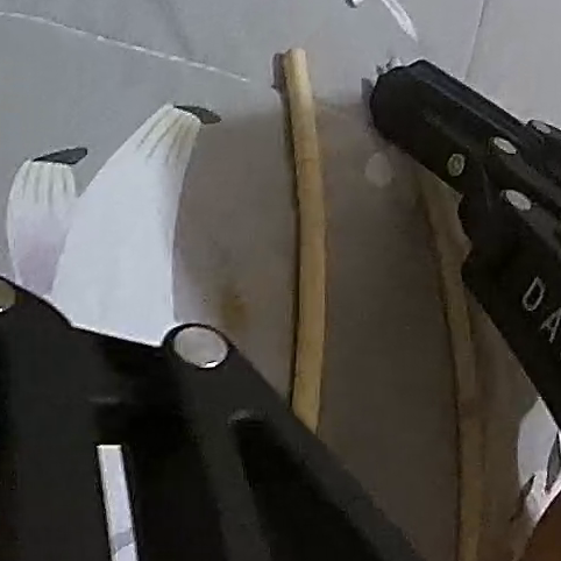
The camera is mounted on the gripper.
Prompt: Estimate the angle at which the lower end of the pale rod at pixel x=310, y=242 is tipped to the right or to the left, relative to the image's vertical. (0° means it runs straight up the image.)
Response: To the right by 1 deg

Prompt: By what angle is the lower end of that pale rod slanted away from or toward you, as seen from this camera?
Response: Toward me by 20 deg

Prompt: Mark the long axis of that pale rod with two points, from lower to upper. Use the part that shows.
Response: x=302, y=435 and x=292, y=48

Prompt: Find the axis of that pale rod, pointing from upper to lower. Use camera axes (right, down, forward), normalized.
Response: (0.05, 0.96, -0.28)

